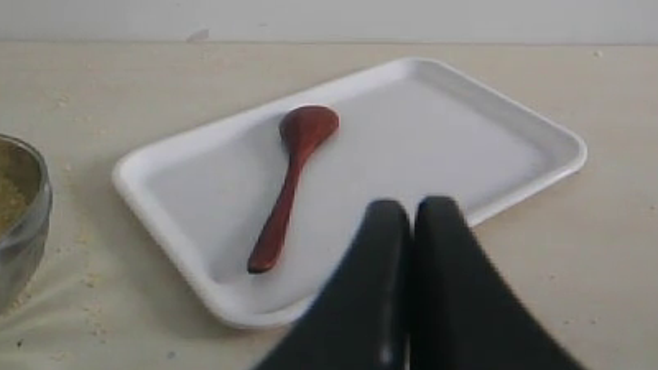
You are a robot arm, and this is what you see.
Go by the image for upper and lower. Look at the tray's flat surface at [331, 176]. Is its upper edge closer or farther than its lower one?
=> farther
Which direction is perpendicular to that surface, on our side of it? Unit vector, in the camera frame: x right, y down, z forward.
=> [-0.05, -0.82, -0.57]
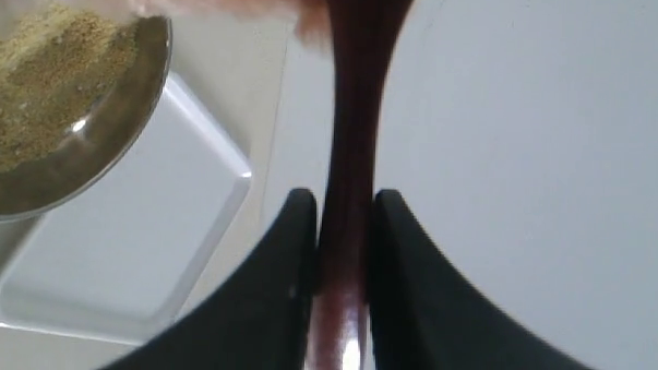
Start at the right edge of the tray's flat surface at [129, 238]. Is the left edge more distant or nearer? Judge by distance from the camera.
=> nearer
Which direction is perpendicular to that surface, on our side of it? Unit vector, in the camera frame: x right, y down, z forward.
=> [0.88, 0.38, -0.28]
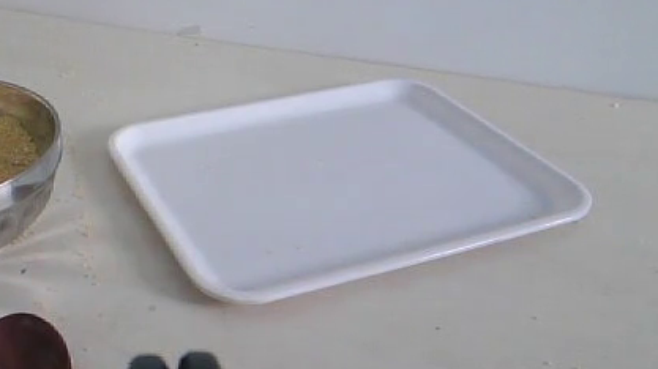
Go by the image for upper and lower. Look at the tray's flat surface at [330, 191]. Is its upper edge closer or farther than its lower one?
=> farther
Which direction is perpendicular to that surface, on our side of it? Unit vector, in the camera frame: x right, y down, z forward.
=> [0.13, -0.83, -0.54]
